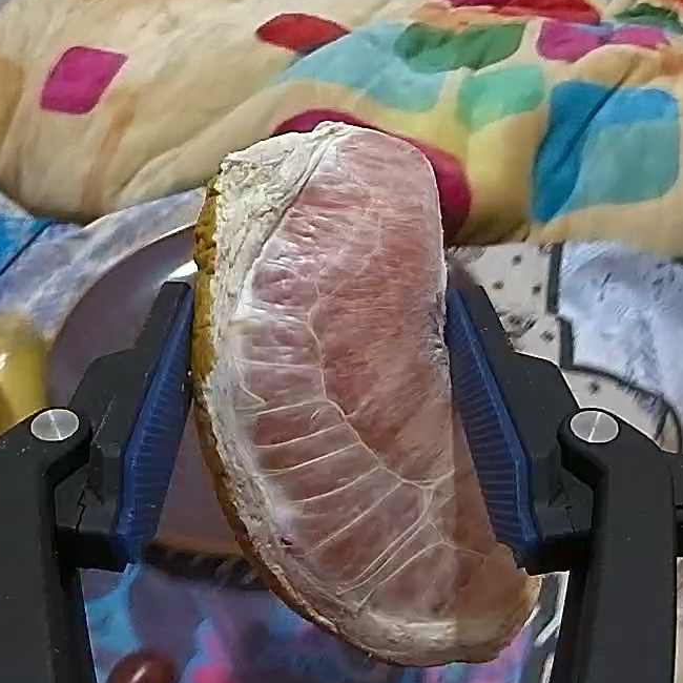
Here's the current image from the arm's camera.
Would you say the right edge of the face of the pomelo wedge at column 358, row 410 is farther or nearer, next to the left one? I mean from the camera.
farther

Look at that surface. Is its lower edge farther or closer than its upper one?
closer

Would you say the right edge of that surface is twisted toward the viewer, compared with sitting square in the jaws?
no

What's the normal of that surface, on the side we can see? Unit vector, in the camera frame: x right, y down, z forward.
(0.36, -0.27, -0.90)

